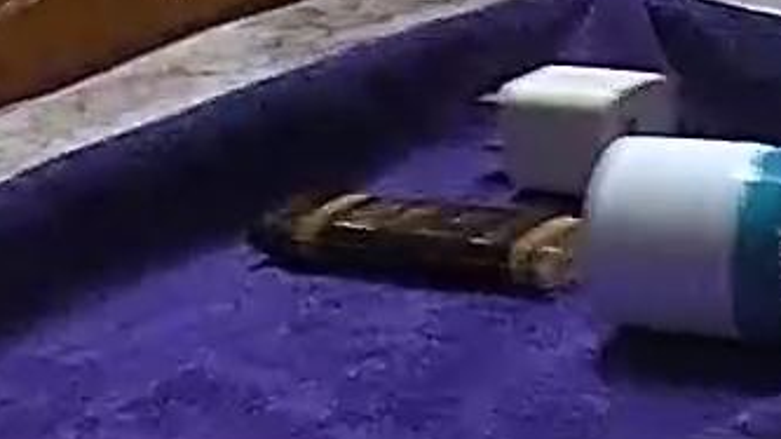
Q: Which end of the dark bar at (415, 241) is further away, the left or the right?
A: Left.
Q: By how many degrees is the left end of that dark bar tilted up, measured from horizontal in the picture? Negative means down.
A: 5
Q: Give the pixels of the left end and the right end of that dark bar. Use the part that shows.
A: (252, 230) and (577, 259)
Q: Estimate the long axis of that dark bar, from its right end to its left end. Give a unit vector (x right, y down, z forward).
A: (-0.77, -0.08, 0.63)
